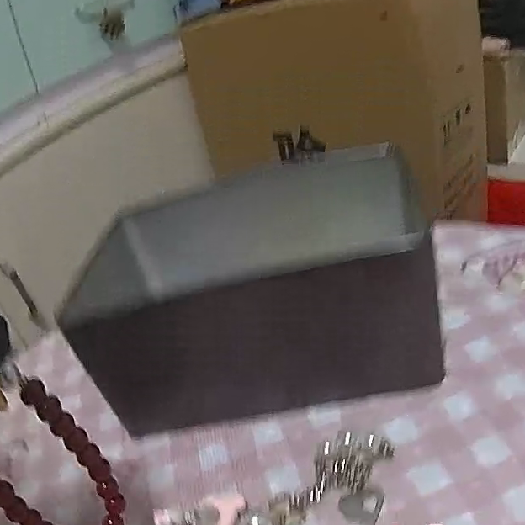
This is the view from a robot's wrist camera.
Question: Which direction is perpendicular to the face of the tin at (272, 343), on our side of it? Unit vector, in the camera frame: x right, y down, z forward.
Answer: [-0.08, 0.51, -0.86]

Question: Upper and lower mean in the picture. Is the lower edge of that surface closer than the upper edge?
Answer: No.

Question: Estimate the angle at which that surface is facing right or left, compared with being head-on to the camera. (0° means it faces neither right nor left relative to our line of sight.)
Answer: Left by 4 degrees.

